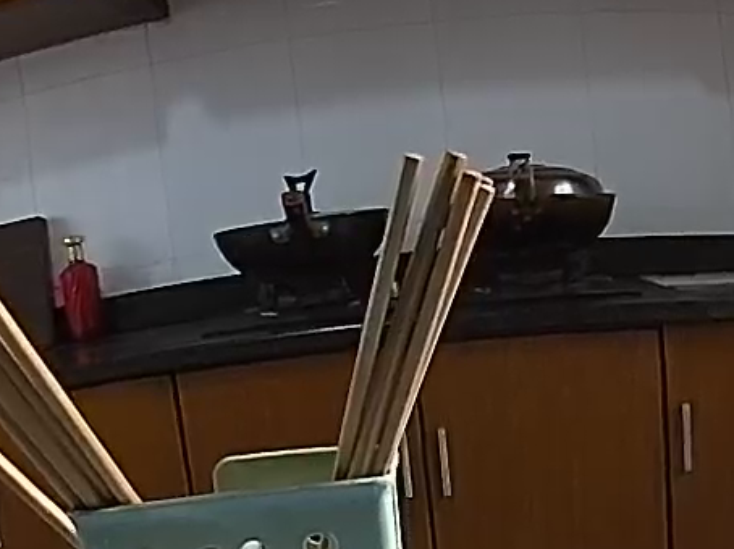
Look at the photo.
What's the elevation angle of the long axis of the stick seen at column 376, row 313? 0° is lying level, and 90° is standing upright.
65 deg
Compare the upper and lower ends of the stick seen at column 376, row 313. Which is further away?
the lower end
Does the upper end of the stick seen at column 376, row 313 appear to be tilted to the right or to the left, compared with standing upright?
to the right
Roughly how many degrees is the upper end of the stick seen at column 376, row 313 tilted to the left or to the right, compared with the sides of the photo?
to the right by 13 deg
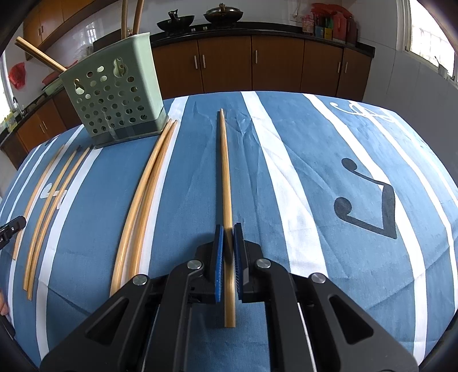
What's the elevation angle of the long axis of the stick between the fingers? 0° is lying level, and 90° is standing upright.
0 deg
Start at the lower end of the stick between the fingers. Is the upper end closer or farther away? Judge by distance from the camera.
farther away
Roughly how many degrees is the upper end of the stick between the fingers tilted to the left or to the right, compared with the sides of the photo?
to the left by 2 deg
